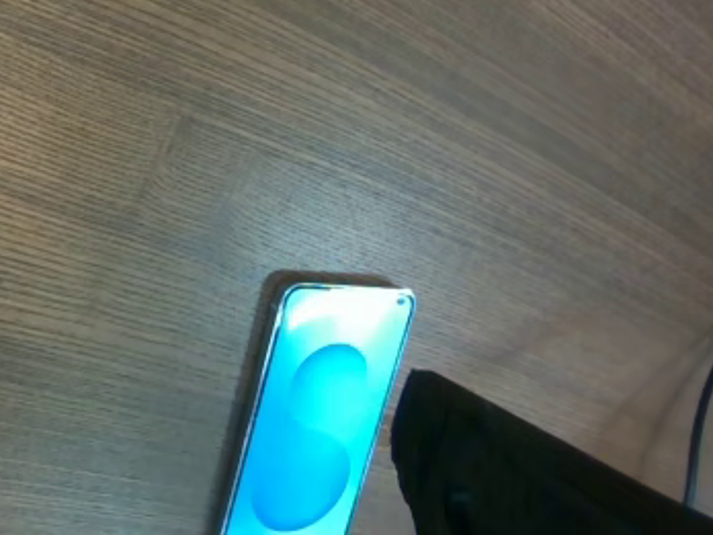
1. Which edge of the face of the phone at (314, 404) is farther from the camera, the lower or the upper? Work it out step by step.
Normal (right, down, forward): [0.58, 0.34, -0.74]
Result: the lower edge
